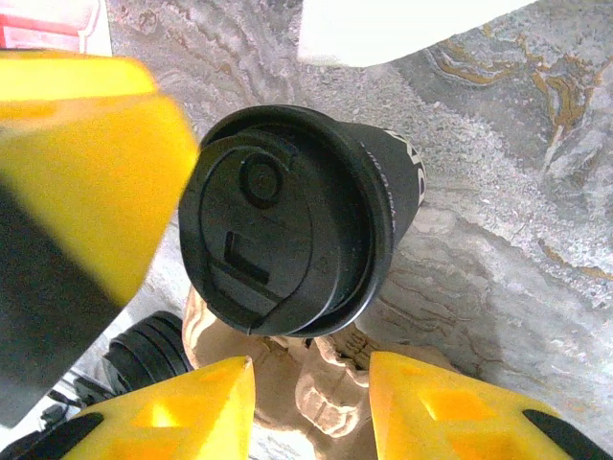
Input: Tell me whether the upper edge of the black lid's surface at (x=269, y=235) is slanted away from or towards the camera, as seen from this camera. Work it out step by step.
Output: Normal (right, down, forward): (-0.52, 0.25, -0.82)
Result: towards
